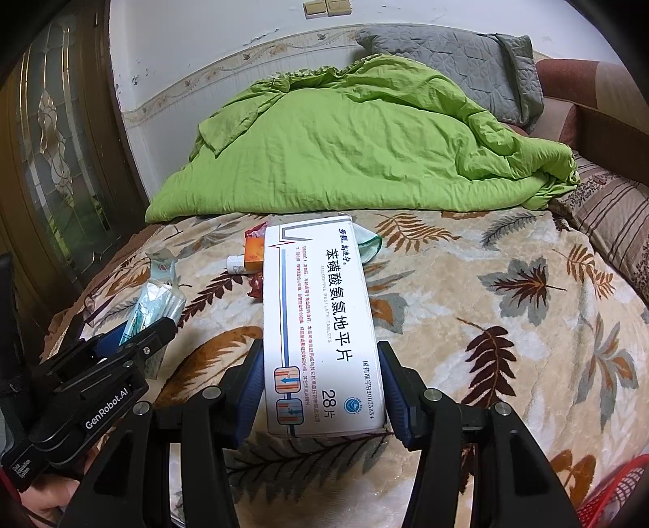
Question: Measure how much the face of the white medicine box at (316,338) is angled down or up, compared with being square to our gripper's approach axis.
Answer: 43 deg up

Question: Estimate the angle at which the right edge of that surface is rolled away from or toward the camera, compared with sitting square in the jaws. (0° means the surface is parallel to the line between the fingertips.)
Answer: 10 deg toward

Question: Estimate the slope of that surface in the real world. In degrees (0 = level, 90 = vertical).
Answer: 25 deg

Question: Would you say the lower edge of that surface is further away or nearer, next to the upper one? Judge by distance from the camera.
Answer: Nearer

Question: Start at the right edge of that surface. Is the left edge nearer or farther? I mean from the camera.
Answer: Farther

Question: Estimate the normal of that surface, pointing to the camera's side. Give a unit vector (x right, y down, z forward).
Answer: (-0.15, -0.52, -0.84)

